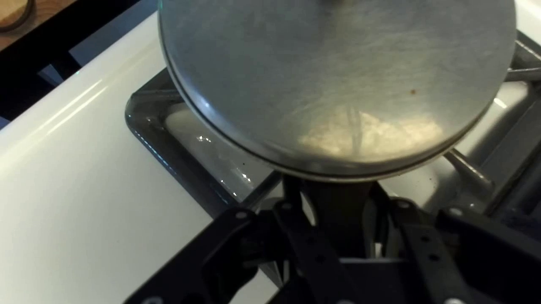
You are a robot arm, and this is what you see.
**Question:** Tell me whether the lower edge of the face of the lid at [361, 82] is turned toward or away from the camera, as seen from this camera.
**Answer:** Toward.

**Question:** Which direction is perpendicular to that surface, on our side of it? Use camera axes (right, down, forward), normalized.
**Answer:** x=0.04, y=-0.11, z=-0.99

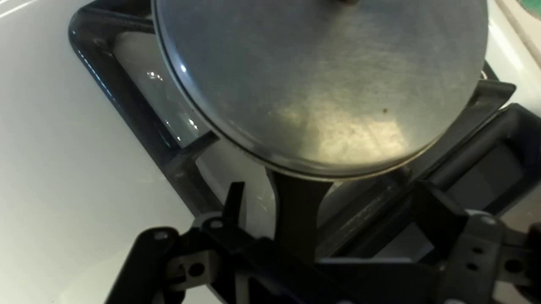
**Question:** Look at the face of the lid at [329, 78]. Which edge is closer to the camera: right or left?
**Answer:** Left.

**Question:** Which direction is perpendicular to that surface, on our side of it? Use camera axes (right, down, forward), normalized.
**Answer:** x=0.16, y=-0.02, z=-0.99

